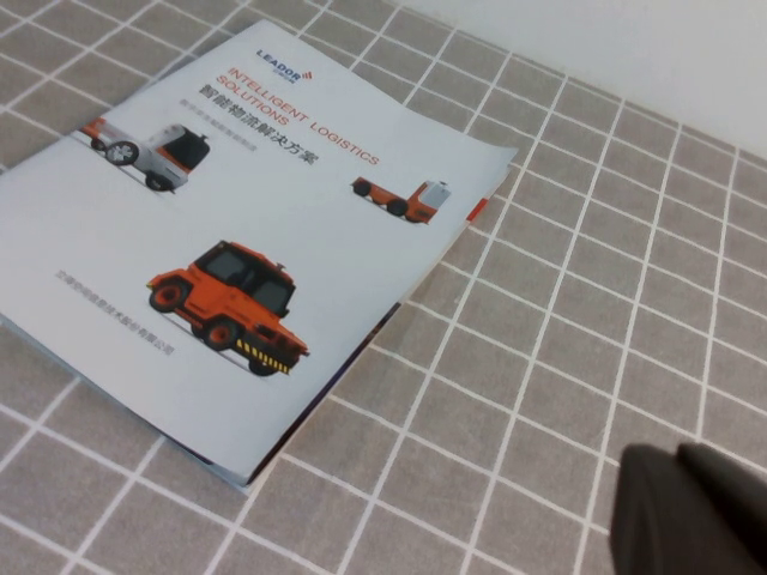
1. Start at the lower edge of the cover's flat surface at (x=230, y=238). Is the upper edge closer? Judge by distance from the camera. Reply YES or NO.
NO
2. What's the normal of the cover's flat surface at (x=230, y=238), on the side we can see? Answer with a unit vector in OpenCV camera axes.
(0.24, -0.61, -0.76)
